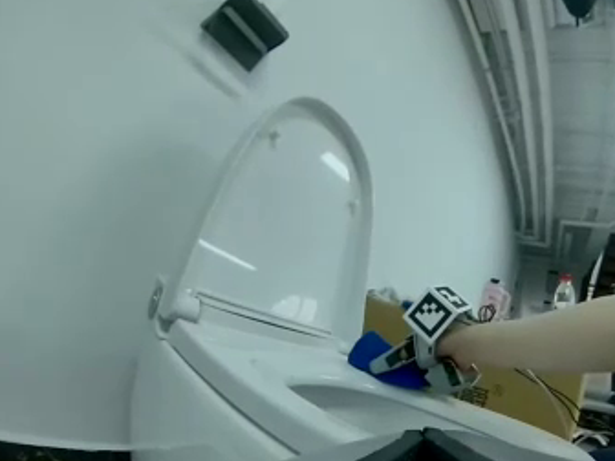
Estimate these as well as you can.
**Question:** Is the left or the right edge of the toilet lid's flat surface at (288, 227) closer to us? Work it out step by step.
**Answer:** Normal (right, down, forward): [0.65, -0.14, -0.74]
Result: The left edge.

